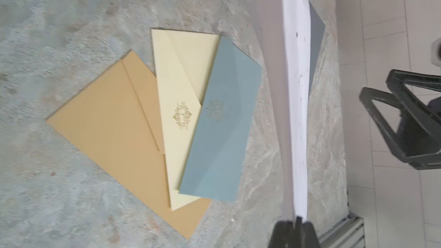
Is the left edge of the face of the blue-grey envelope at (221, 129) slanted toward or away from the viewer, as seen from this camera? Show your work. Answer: Normal (right, down, forward): (0.63, 0.02, -0.77)
Result: Toward the viewer.
